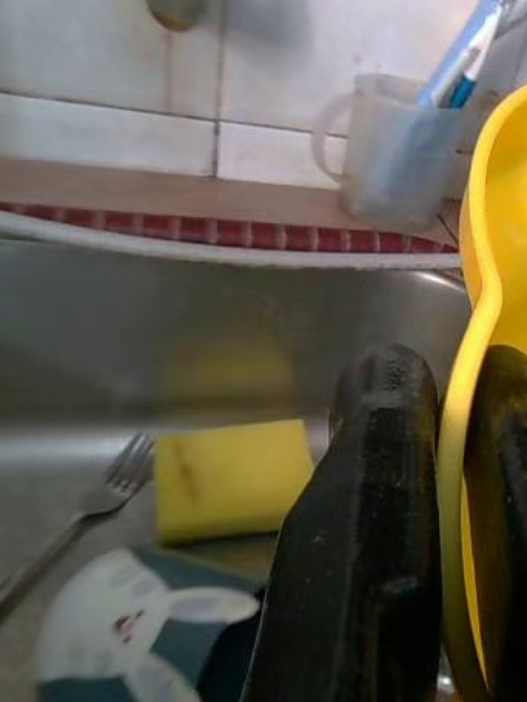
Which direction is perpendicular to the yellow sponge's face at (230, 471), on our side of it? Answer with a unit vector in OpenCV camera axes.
[0.10, -0.67, -0.73]
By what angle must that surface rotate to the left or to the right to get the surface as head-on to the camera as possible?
turn it left by 4 degrees
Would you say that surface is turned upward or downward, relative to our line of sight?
up
